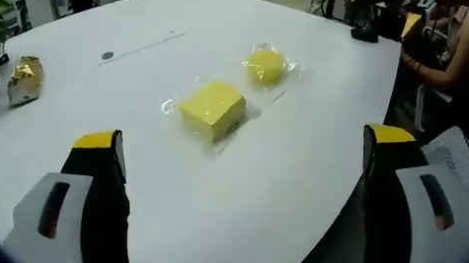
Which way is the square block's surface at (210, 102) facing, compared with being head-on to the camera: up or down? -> Up
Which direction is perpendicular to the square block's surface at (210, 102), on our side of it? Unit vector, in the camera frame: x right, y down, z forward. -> [-0.04, -0.63, -0.77]
